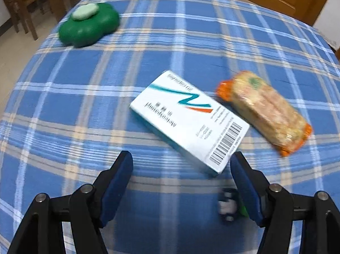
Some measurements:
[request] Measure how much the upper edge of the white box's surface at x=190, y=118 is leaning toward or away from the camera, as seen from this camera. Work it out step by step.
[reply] Normal (right, down, forward): (-0.05, -0.39, -0.92)
Result: Away from the camera by 25°.
